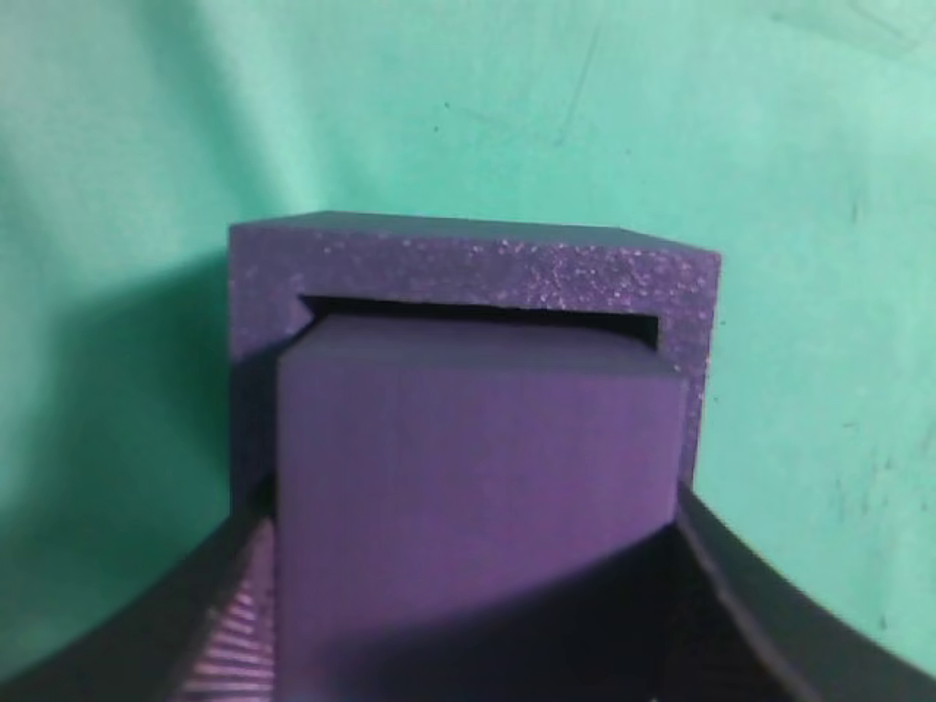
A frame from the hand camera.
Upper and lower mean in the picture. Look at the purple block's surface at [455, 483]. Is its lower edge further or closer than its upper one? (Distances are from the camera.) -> further
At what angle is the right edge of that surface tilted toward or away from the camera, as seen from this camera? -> 0 deg
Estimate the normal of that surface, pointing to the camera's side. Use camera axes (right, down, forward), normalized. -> [0.01, 0.17, -0.99]
